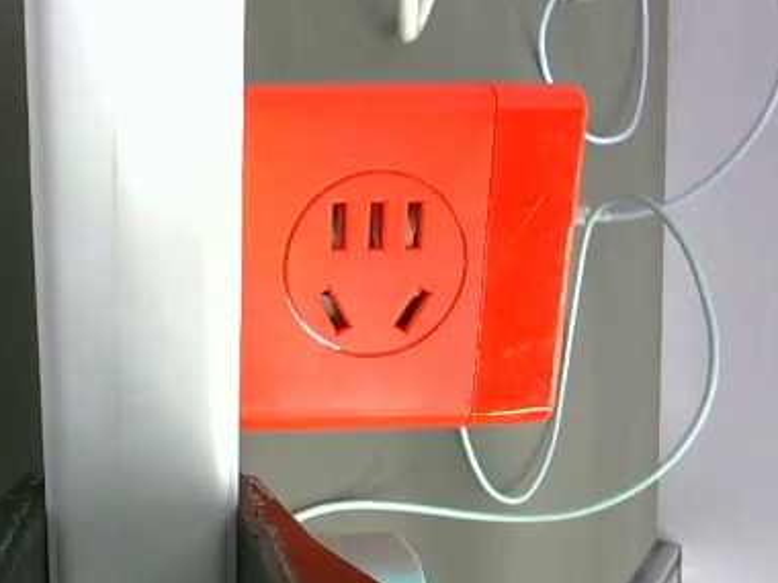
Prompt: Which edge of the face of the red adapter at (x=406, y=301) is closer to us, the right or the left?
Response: left

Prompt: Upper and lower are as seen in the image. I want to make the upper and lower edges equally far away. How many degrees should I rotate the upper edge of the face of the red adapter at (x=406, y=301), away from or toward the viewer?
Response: turn it 7° away from the viewer

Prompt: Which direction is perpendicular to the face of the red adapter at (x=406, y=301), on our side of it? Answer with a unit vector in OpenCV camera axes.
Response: x=0.35, y=0.11, z=-0.93

